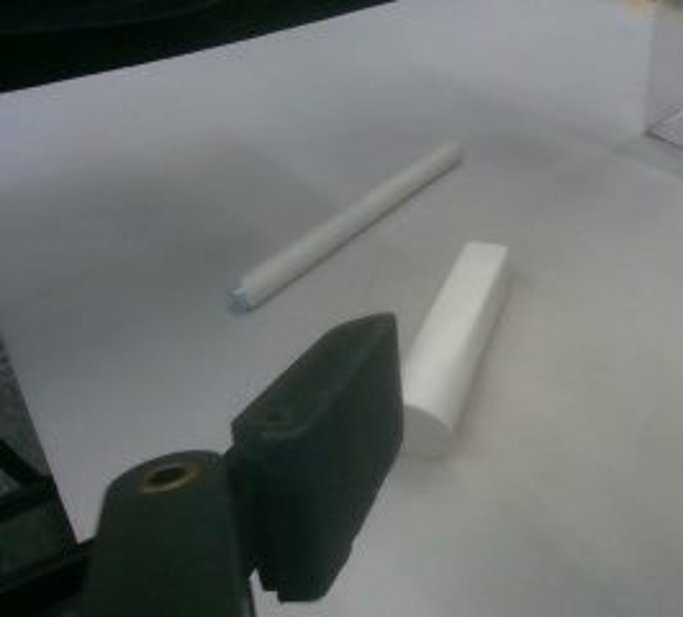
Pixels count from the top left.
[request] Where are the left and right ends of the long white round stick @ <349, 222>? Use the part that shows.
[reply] <229, 304> and <459, 147>
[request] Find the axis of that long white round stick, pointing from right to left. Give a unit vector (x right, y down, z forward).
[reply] [-0.70, 0.59, -0.40]
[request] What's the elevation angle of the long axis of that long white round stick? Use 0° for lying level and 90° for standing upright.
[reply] 0 degrees
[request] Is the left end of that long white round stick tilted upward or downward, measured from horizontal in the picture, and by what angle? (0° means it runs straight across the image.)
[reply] down by 34 degrees
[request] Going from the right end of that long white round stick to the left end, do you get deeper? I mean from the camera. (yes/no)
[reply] no
